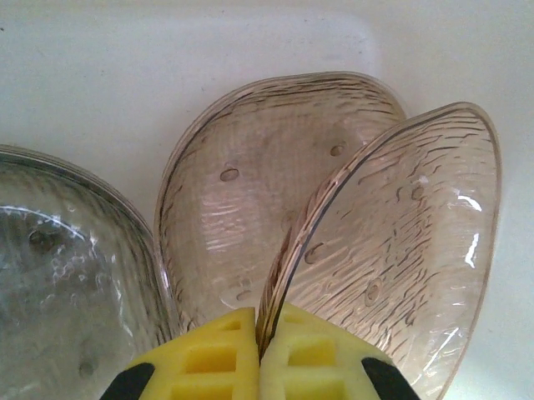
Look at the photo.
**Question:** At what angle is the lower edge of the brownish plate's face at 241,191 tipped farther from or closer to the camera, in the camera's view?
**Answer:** Farther by 13°

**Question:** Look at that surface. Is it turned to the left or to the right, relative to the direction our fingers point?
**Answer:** Right

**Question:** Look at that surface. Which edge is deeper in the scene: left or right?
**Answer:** Right

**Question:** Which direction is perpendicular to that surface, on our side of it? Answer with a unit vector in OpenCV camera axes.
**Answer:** [0.51, 0.23, -0.83]

